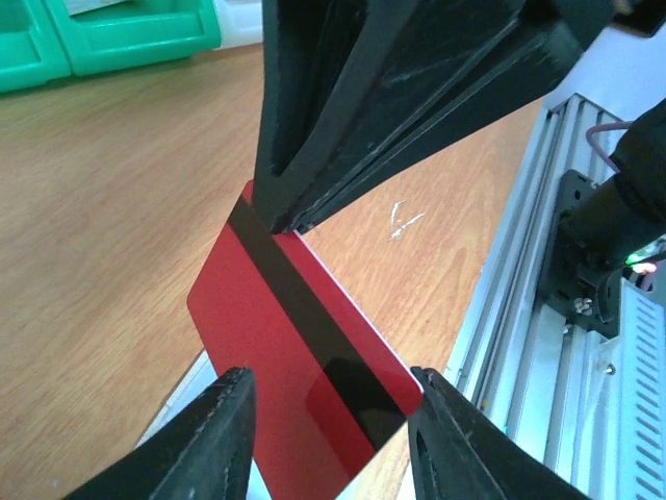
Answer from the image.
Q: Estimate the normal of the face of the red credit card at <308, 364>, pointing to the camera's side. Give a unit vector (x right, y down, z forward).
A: (-0.69, -0.11, -0.72)
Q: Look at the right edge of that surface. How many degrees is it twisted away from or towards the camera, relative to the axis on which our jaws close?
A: 43 deg towards.
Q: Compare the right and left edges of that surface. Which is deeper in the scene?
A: Left.
